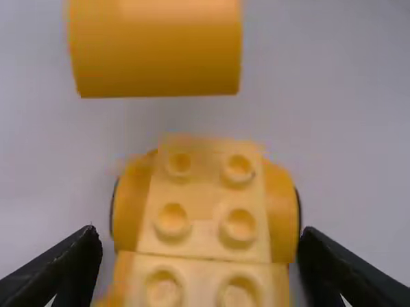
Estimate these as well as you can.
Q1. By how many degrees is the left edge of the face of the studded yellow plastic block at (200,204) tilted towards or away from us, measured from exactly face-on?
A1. 1 deg towards us

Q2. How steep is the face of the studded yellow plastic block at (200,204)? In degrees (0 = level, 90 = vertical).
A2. 3 deg

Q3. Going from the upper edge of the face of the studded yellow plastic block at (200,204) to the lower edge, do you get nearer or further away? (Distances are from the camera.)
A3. nearer

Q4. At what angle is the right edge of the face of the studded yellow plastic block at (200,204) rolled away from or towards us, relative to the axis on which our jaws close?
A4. 0 deg

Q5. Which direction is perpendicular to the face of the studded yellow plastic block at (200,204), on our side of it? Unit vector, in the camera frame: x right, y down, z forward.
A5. [0.02, -0.58, -0.82]

